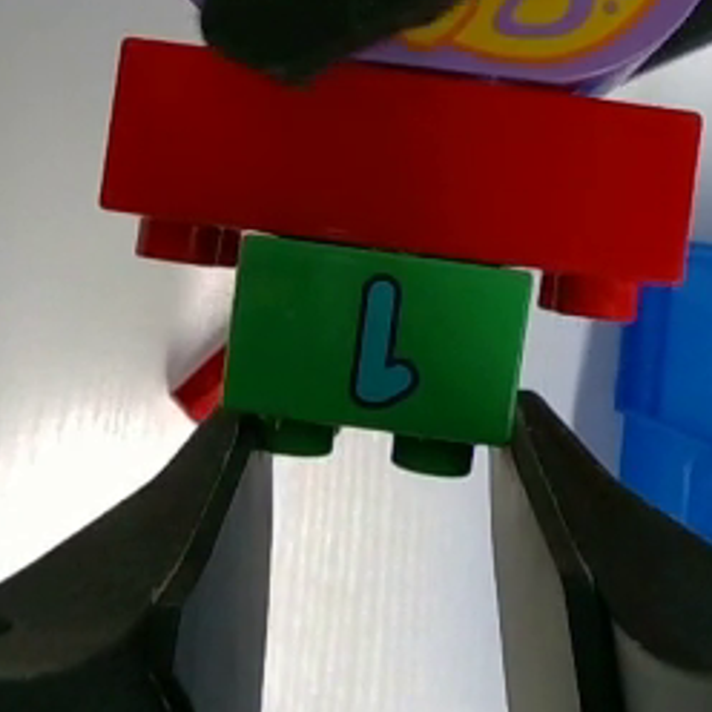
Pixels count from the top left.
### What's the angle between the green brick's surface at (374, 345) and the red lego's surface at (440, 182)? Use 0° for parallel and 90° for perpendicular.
1 degree

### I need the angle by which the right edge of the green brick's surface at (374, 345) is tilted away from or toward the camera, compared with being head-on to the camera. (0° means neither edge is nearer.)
Toward by 1 degree

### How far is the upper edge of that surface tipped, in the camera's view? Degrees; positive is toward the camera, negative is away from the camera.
6

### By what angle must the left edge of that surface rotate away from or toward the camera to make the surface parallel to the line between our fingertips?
0 degrees

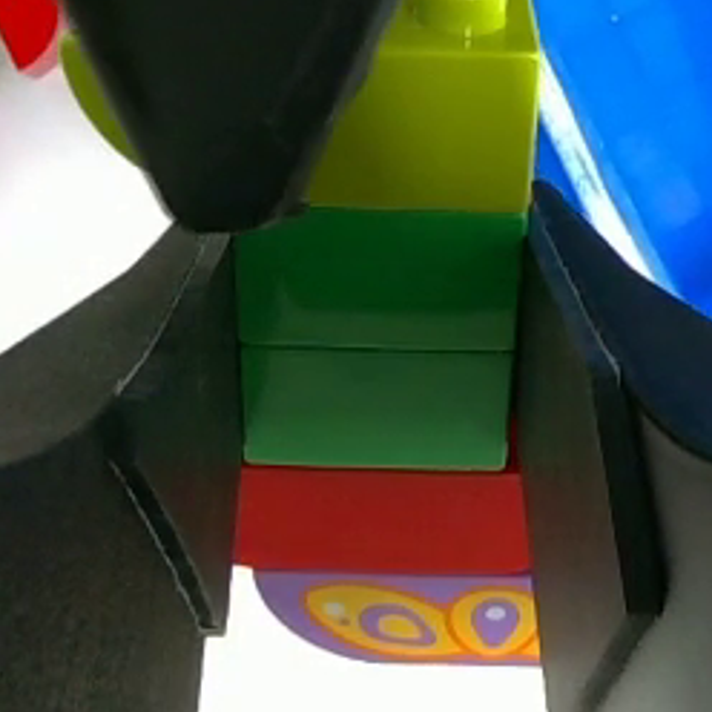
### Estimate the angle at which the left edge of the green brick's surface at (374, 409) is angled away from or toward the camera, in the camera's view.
Away by 4 degrees

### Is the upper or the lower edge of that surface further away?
Lower

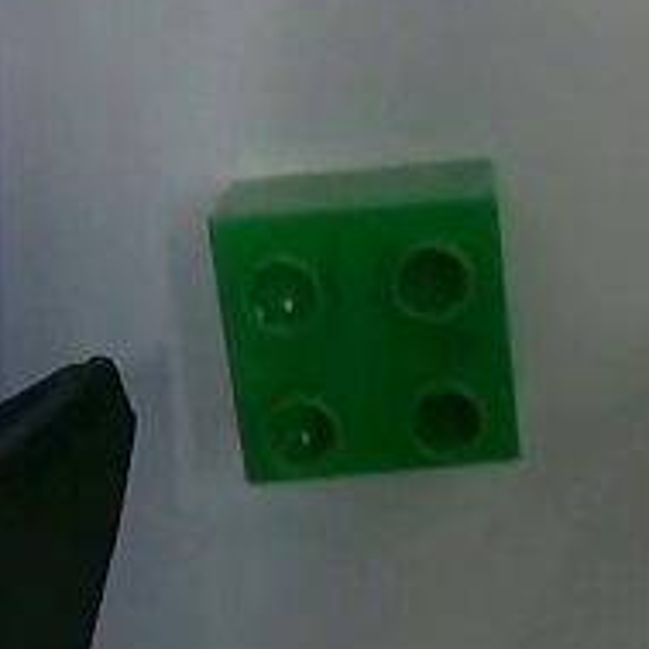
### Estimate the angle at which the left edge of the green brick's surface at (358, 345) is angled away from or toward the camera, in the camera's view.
Away by 4 degrees

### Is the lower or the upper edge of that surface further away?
Lower

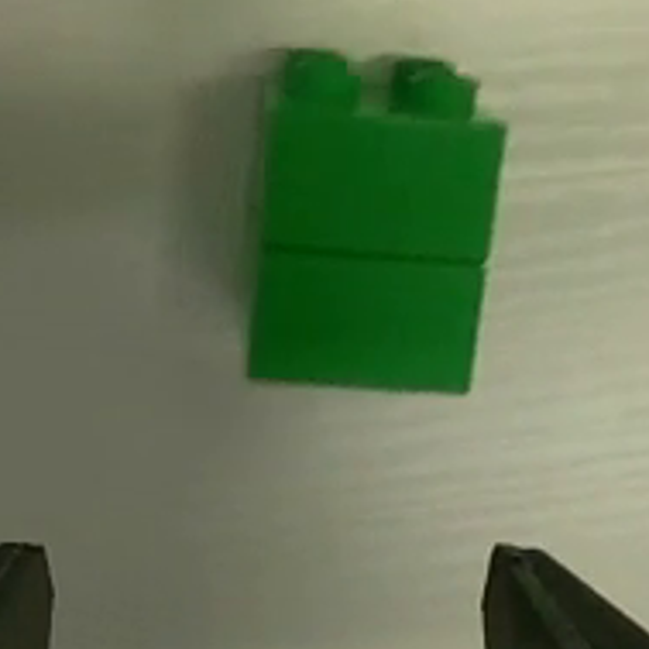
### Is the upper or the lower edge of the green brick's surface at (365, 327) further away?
Lower

